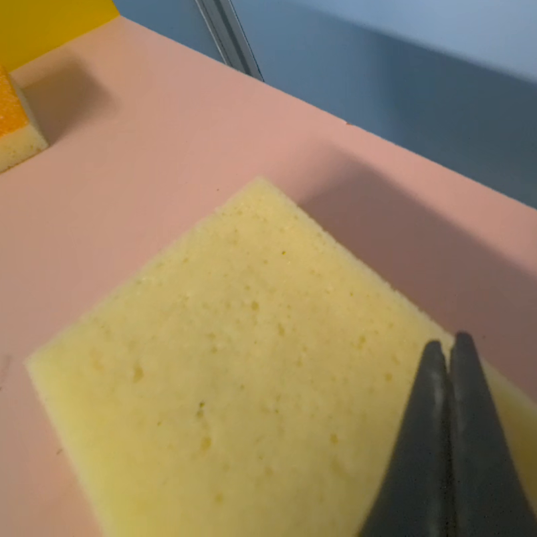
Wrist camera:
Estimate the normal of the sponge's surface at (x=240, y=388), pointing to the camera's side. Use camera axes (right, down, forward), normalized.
(-0.29, -0.49, -0.82)
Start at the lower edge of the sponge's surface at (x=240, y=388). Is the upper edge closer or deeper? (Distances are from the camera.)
deeper
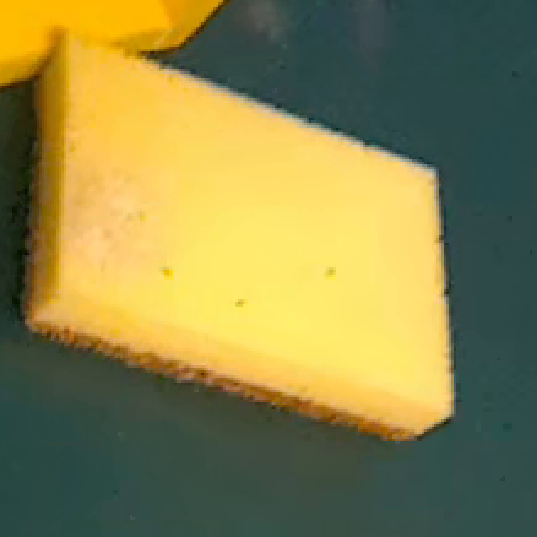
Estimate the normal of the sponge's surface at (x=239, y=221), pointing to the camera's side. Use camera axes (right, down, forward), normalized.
(0.56, -0.41, -0.72)
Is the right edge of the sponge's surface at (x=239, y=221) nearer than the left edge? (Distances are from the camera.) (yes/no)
no
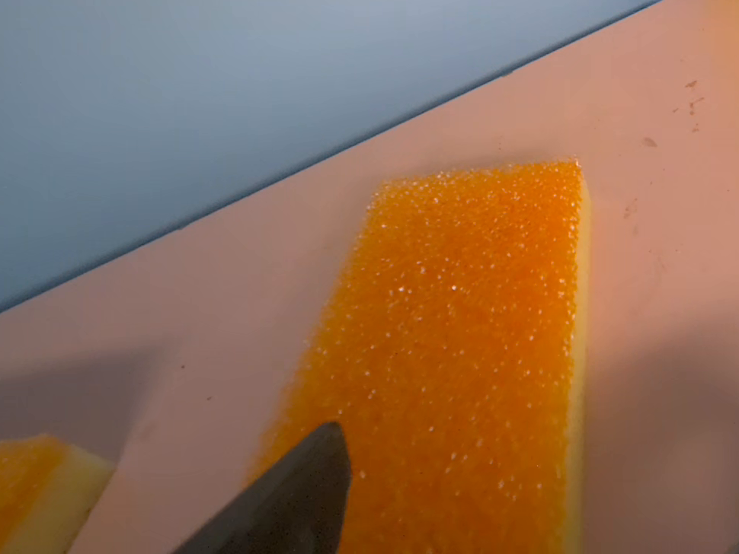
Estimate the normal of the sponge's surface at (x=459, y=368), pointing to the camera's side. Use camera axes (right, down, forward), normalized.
(-0.43, -0.61, -0.67)
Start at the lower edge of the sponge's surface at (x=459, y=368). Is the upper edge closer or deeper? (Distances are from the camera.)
deeper
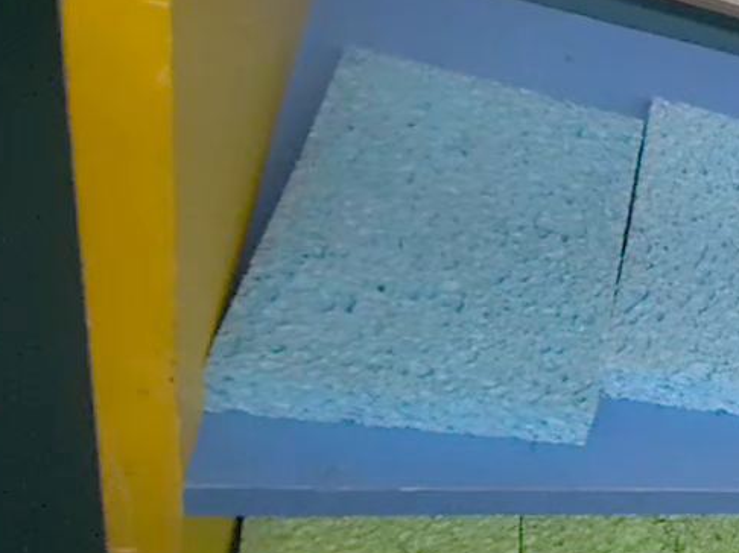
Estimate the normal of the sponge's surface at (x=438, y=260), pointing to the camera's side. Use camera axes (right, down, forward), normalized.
(0.10, -0.63, -0.77)
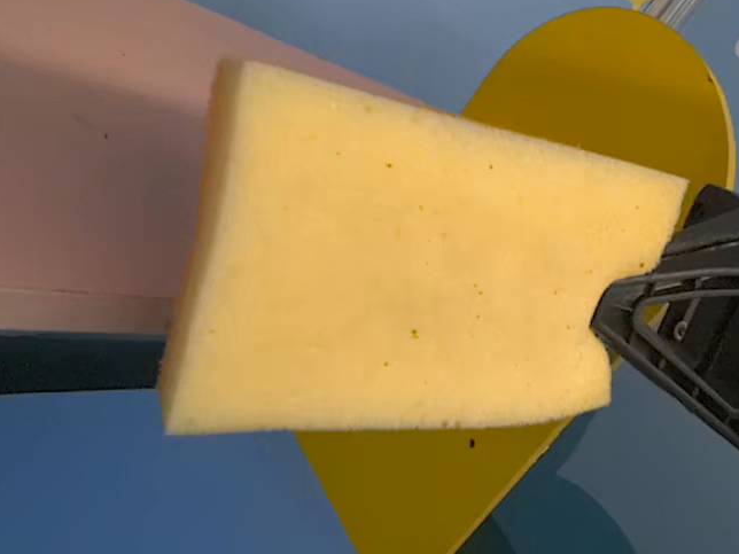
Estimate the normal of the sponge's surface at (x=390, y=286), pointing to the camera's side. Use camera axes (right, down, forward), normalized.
(0.39, 0.31, -0.86)
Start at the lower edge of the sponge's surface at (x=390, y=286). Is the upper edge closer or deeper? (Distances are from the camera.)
closer
